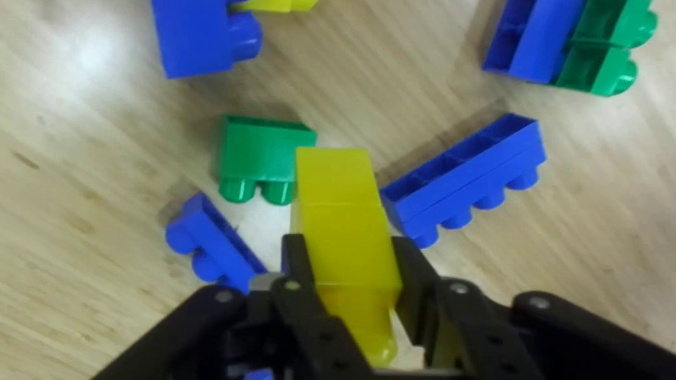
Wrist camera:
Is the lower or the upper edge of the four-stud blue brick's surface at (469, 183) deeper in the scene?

The lower edge

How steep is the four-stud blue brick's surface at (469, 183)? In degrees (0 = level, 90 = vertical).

6 degrees

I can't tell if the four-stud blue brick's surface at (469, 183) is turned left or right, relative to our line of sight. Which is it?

Right

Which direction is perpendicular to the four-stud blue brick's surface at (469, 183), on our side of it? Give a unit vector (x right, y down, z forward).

[0.37, 0.25, -0.89]

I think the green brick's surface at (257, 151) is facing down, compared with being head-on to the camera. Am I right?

Yes

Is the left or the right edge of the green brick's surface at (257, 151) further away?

The right edge

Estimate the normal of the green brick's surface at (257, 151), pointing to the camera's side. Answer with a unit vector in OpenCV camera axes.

[0.34, 0.23, -0.91]

